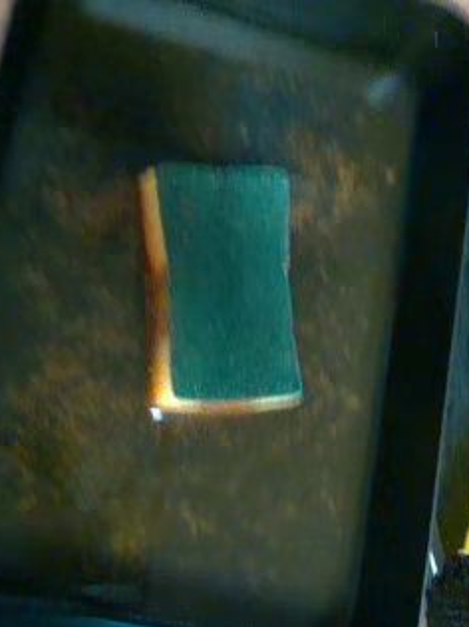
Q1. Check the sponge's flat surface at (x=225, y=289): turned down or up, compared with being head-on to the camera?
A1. Up

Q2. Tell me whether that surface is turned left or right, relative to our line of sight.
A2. Right

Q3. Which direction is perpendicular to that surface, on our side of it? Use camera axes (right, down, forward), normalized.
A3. (0.31, -0.20, -0.93)

